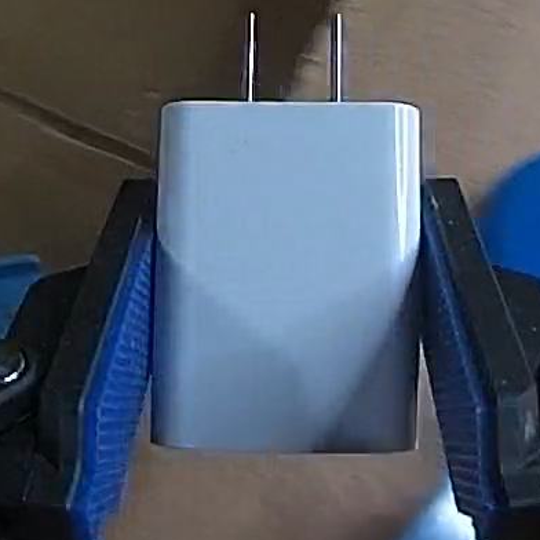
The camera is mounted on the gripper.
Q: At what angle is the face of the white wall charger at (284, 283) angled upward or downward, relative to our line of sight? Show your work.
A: Normal (right, down, forward): [-0.03, 0.03, -1.00]
Result: down by 3 degrees
